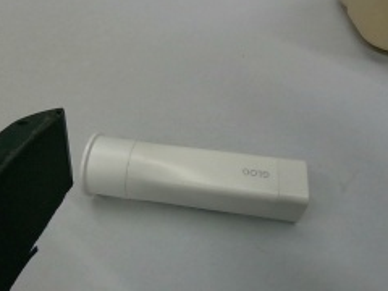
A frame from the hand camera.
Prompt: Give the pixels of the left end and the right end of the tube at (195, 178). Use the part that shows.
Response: (82, 161) and (309, 195)

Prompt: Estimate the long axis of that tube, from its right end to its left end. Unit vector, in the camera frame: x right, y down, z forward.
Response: x=-0.99, y=-0.14, z=0.06

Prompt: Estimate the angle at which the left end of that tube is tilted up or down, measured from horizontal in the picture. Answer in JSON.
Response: {"direction": "up", "degrees": 8}

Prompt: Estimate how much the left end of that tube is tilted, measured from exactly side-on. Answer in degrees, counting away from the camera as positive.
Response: 2

